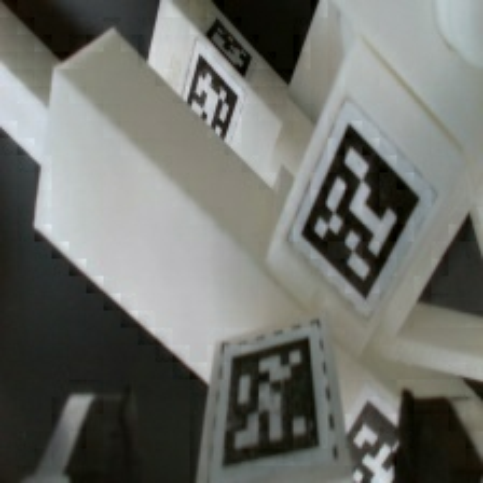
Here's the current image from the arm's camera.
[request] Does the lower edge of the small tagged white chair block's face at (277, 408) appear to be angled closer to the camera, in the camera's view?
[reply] yes
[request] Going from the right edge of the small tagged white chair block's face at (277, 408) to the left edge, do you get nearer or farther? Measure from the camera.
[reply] farther
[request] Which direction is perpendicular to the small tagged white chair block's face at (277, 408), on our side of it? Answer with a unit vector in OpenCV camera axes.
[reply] x=-0.22, y=-0.87, z=-0.45
